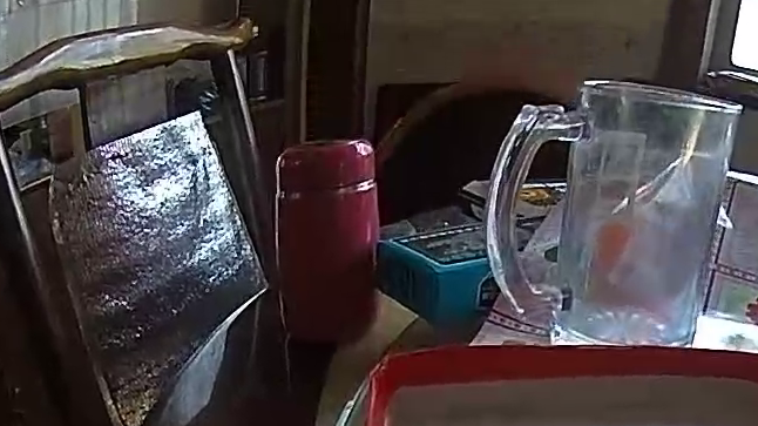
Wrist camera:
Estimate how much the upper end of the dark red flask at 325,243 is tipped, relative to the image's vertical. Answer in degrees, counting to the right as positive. 2
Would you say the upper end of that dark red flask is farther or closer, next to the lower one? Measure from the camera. Closer
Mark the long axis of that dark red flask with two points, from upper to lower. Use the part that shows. 330,140 and 324,346
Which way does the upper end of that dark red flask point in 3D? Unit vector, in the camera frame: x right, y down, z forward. (0.02, -0.99, -0.12)
